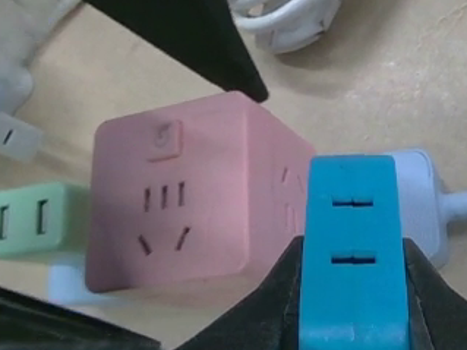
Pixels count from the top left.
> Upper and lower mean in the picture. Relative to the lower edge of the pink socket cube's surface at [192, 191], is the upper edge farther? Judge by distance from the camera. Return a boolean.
true
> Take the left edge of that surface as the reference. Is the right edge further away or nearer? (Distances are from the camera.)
nearer
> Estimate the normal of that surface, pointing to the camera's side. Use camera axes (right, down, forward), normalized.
x=-0.49, y=-0.29, z=-0.82
